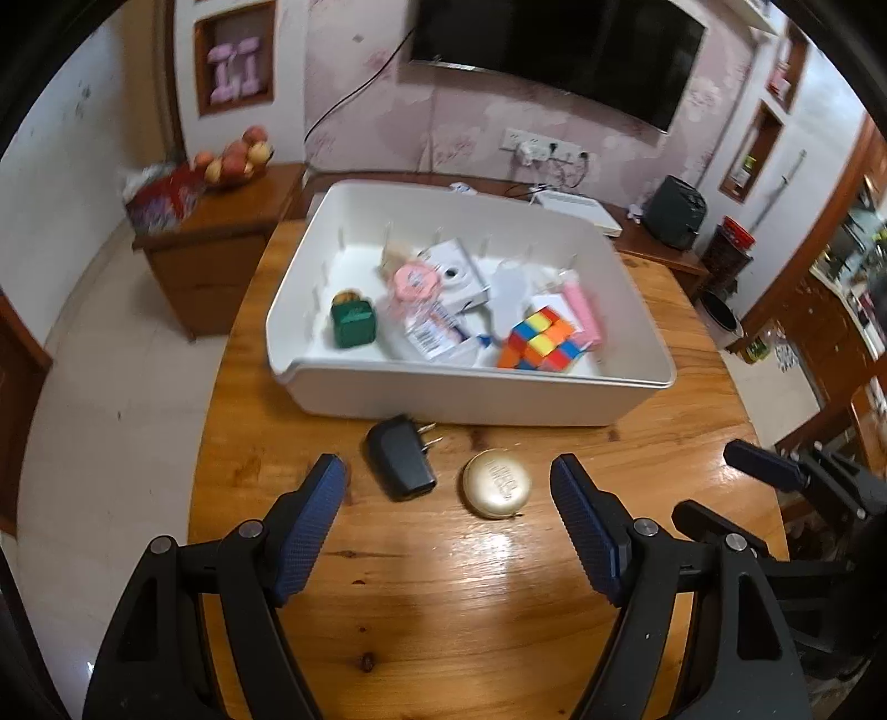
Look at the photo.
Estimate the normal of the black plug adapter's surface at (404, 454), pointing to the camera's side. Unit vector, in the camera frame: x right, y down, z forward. x=0.14, y=-0.52, z=-0.84
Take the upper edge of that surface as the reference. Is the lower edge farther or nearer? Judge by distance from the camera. nearer
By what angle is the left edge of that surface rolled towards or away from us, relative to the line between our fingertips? towards by 7°
